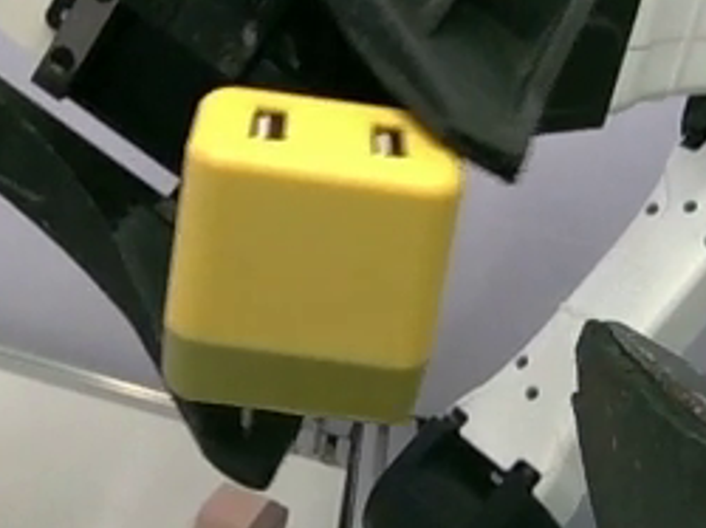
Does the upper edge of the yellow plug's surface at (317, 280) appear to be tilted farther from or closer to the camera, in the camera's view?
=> closer to the camera
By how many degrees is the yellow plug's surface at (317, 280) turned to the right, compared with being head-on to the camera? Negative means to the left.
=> 2
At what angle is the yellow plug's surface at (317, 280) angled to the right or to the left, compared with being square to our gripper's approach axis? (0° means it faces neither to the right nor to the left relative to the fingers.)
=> to the right by 2 deg
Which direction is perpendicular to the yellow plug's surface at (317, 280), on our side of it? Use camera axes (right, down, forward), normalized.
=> [0.06, 0.41, -0.91]
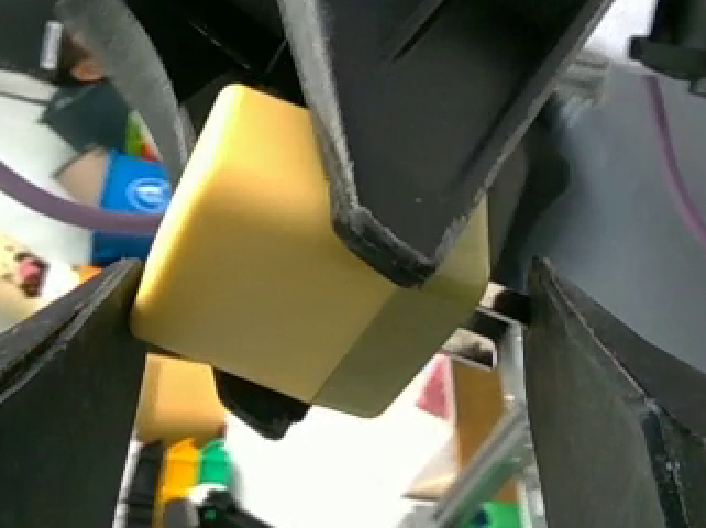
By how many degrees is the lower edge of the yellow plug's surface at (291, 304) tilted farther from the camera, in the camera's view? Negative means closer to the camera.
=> 42
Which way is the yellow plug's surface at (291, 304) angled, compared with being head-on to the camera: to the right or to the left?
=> to the left
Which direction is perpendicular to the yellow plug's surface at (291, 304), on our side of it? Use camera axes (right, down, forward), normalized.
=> [-0.07, 0.63, -0.78]
